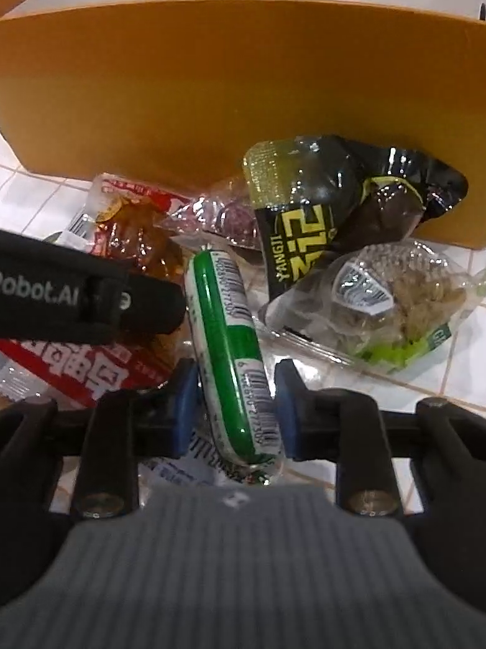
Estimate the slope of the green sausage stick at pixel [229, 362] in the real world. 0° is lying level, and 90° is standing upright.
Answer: 3°.
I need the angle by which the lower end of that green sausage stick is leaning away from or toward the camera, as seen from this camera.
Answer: 30° toward.
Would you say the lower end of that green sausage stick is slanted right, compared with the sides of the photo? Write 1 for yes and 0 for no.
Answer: 1
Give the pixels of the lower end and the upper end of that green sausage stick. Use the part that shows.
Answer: [254, 475] and [206, 249]
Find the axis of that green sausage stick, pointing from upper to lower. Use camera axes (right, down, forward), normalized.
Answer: x=0.20, y=0.82, z=-0.54
